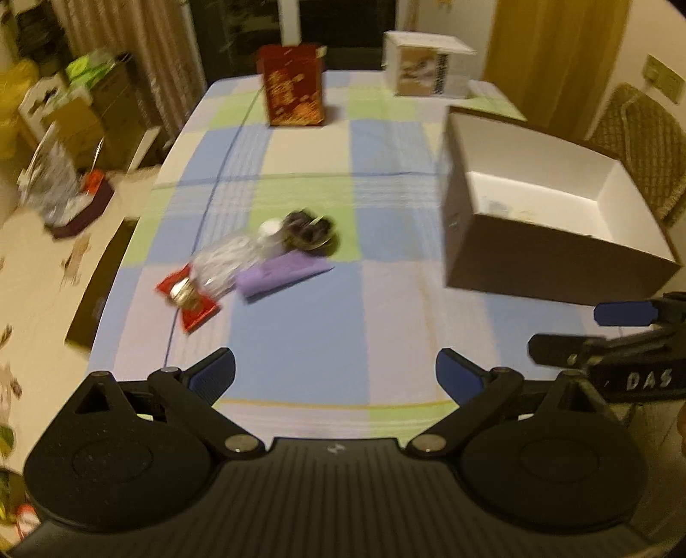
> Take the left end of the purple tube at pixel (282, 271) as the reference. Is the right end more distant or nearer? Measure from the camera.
more distant
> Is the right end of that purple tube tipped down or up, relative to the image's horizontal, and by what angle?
up by 17°
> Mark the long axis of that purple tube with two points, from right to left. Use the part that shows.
(330, 257) and (235, 286)
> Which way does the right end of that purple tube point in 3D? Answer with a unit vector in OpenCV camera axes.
[0.84, -0.28, 0.46]
